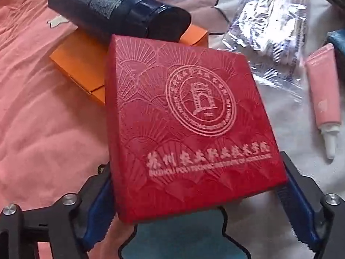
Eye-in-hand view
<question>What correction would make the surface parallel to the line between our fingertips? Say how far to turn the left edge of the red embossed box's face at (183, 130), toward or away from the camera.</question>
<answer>turn it 21 degrees away from the camera</answer>
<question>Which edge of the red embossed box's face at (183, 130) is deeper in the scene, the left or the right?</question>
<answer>right</answer>
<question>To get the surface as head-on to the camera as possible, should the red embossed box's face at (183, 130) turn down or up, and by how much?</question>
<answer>turn it 18 degrees down</answer>
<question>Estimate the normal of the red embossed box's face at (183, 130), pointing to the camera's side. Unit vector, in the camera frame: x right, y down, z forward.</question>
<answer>(0.26, -0.29, -0.92)</answer>
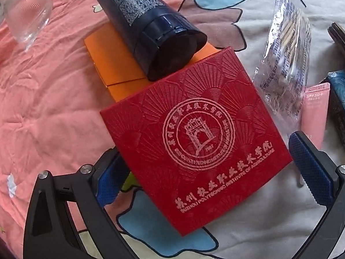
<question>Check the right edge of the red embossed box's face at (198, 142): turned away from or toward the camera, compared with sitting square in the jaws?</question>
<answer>away</answer>
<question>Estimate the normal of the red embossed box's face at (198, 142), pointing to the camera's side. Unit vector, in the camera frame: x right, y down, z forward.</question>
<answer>(0.04, 0.04, -1.00)</answer>
